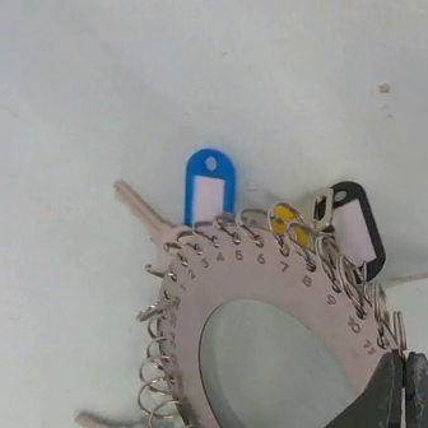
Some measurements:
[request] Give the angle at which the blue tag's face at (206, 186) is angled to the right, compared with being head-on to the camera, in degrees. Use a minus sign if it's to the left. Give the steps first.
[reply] Normal (right, down, forward): [-0.41, 0.01, -0.91]
Result: -25
